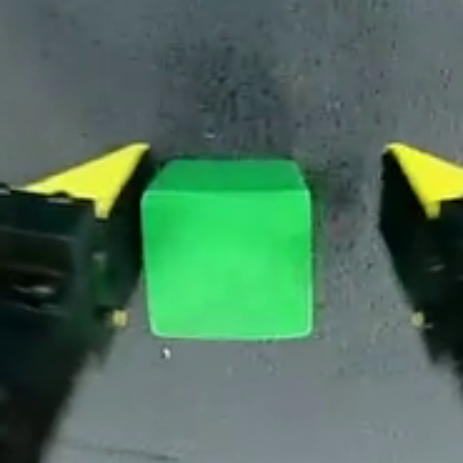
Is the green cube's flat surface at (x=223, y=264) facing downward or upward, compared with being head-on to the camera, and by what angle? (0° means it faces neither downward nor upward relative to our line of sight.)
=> 22° downward
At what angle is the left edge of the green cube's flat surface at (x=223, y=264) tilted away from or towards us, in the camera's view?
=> 3° towards us
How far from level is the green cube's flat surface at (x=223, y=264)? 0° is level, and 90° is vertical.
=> 7°
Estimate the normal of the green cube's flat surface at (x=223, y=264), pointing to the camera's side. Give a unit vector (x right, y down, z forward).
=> [0.07, 0.32, -0.94]
